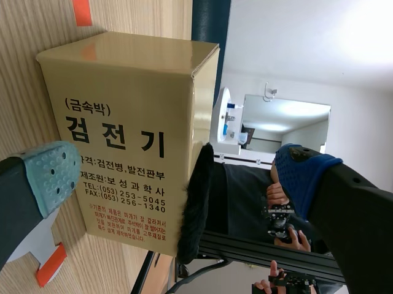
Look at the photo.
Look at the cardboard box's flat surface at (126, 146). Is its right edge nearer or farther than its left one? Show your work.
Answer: Normal (right, down, forward): x=-0.23, y=0.52, z=-0.82
Result: Nearer
